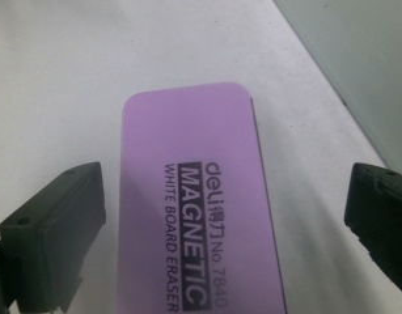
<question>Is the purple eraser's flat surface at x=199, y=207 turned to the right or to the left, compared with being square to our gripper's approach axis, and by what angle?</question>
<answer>9° to the left.</answer>
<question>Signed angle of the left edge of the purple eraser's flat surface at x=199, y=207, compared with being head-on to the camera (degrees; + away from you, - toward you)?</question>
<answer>6</answer>
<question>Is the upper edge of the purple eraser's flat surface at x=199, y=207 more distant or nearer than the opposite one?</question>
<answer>More distant.</answer>
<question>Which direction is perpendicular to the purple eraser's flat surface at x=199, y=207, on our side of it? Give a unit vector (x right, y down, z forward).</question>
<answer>(-0.10, -0.38, -0.92)</answer>
